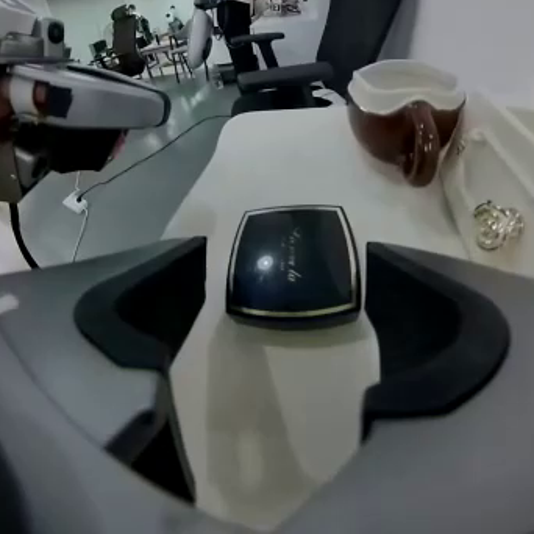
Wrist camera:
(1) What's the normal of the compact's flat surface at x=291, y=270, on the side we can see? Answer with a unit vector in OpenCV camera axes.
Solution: x=-0.19, y=-0.42, z=-0.89
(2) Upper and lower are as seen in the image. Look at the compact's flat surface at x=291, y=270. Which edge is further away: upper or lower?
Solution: The upper edge.
